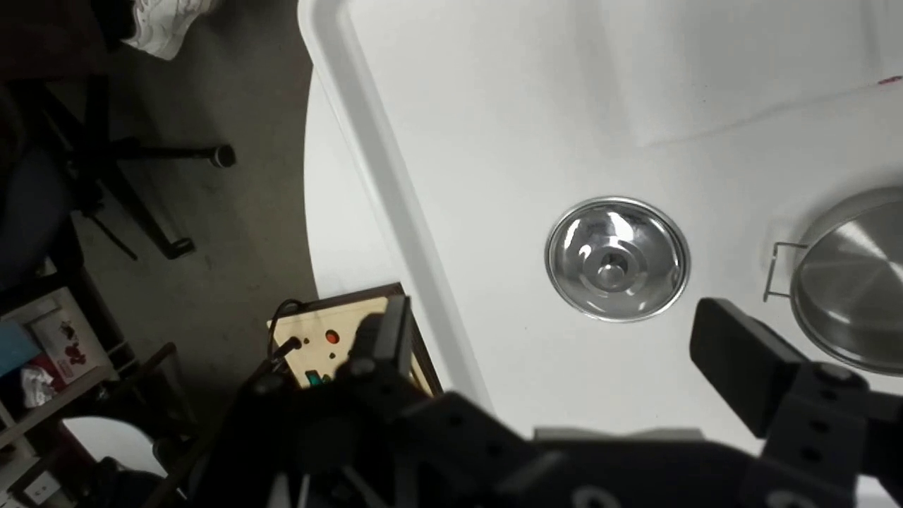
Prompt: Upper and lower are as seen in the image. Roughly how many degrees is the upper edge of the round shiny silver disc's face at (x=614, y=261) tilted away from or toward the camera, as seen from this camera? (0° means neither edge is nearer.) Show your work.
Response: Normal (right, down, forward): [-0.39, 0.40, -0.83]
Result: 25° toward the camera

